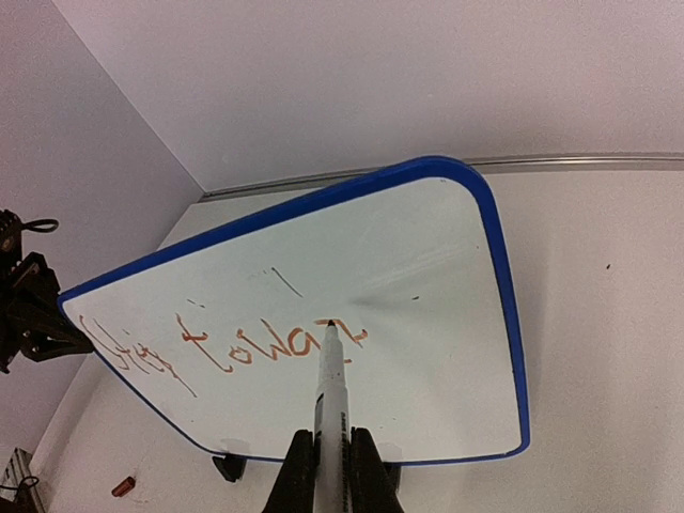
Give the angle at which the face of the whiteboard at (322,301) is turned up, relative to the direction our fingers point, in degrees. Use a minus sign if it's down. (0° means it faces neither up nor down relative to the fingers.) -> -11
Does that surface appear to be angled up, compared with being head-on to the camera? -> No
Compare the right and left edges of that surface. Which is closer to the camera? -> Right
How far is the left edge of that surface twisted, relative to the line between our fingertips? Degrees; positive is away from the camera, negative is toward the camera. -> 13
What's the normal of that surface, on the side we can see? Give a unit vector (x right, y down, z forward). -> [-0.21, 0.58, -0.79]
